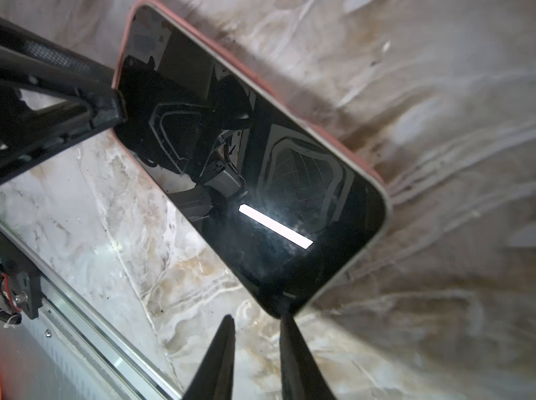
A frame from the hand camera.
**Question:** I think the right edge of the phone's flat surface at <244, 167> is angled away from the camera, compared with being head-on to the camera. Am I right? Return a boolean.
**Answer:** false

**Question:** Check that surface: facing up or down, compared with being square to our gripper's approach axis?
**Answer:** up

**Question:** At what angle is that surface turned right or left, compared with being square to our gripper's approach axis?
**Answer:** left by 28 degrees

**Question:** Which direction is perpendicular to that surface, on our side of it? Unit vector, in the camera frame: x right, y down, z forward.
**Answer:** [-0.40, 0.19, -0.89]

